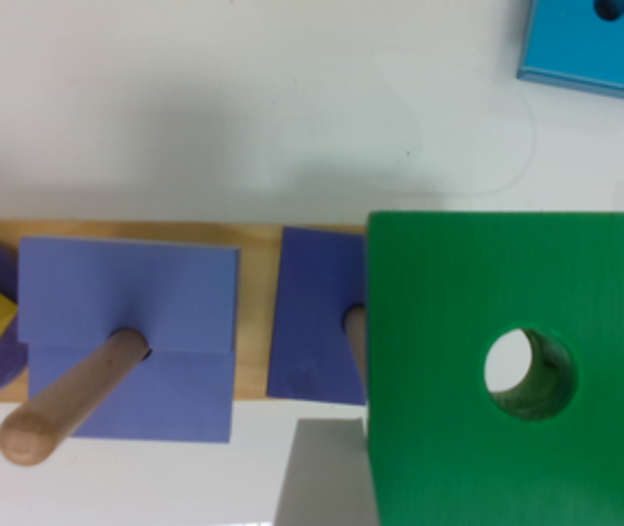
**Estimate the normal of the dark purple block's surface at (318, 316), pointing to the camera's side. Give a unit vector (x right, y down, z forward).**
[-0.03, 0.10, -0.99]

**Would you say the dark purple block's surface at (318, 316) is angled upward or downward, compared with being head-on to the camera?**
Down

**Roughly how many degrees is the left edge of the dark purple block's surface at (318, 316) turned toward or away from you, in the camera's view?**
1° away

